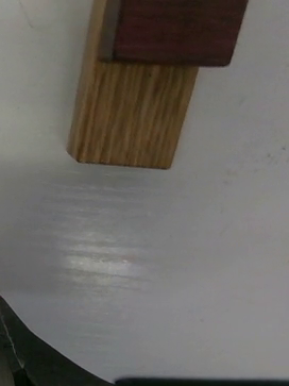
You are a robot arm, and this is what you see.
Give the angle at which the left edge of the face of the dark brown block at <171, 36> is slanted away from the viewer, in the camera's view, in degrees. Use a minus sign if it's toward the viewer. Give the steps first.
Normal (right, down, forward): x=0.37, y=0.30, z=-0.88
Result: -24
